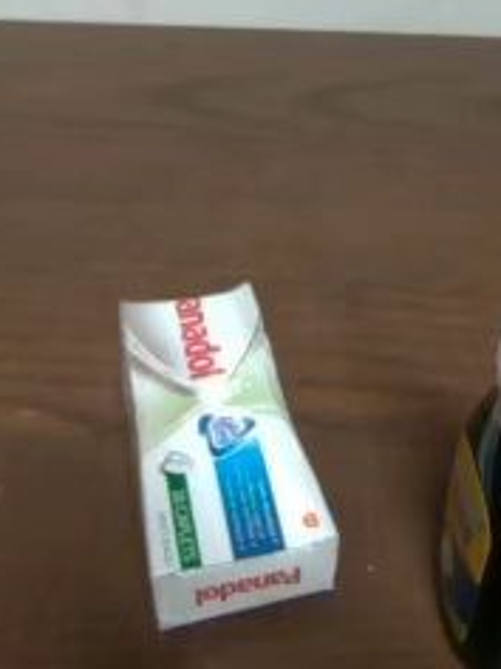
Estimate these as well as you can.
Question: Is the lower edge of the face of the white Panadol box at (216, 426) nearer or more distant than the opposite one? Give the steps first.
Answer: Normal (right, down, forward): [-0.06, -0.73, -0.68]
Result: Nearer

